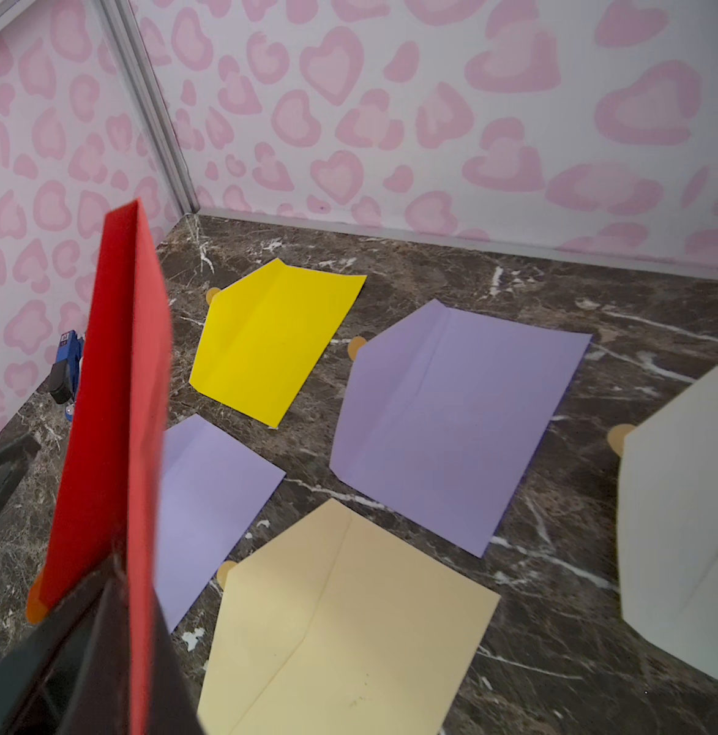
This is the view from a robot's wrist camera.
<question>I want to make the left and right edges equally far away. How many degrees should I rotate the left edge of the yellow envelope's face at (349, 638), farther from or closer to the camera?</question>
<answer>turn it 2° closer to the camera</answer>
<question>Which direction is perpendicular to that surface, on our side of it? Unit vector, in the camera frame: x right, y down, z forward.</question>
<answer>(-0.04, -0.58, -0.81)</answer>
